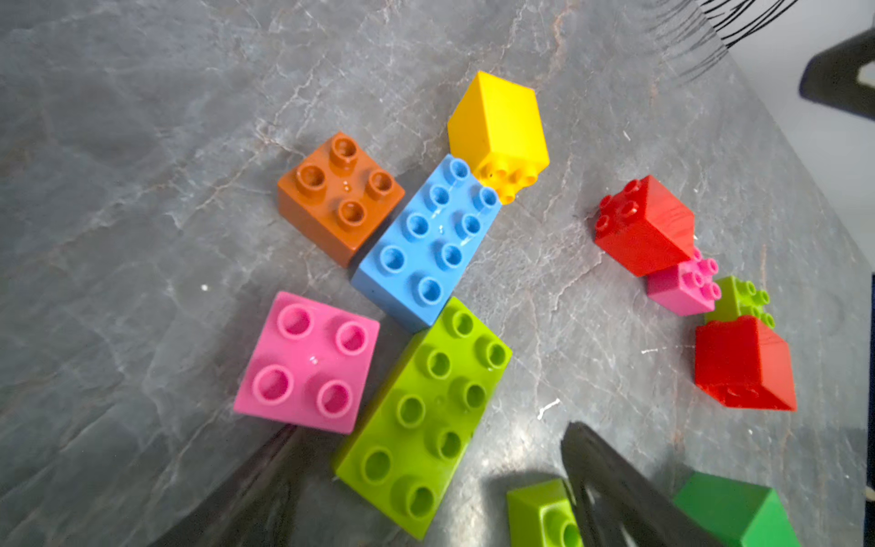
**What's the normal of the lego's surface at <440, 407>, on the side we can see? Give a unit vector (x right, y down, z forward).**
x=0.38, y=-0.31, z=-0.87

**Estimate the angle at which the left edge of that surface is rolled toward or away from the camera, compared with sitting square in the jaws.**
22 deg toward the camera

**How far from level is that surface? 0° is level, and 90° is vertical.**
2 deg

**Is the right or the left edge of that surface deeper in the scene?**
The right edge

